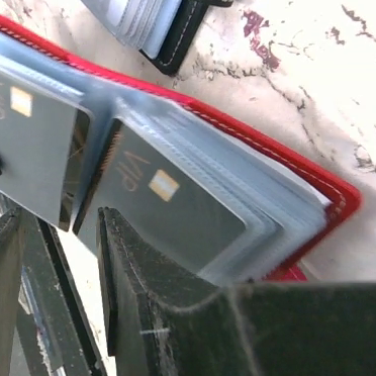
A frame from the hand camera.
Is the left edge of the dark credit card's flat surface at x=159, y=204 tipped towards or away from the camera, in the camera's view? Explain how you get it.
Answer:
Normal (right, down, forward): x=-0.52, y=0.50, z=-0.69
Result: Away.
